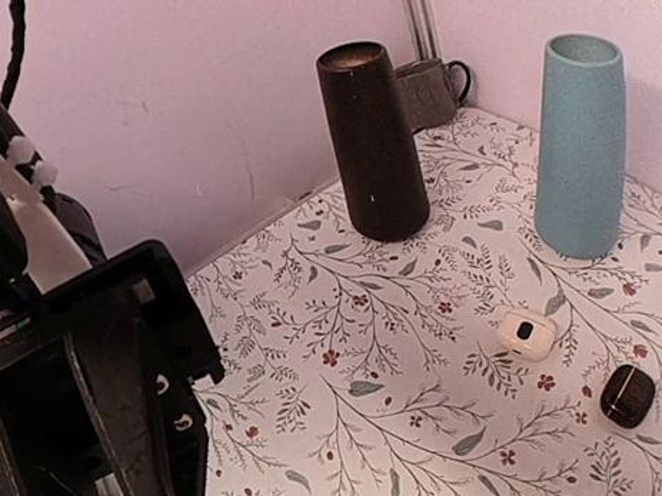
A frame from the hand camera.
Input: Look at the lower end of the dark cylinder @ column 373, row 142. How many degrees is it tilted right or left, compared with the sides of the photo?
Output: Right by 12 degrees
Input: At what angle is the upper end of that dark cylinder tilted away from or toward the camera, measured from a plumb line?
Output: Away by 3 degrees
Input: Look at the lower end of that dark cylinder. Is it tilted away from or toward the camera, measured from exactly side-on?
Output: Away
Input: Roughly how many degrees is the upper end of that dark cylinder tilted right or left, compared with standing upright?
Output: Right by 2 degrees
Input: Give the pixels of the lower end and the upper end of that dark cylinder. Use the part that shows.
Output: column 391, row 241 and column 349, row 43
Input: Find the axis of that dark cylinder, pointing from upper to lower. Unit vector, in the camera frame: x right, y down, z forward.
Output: x=0.20, y=0.76, z=0.62
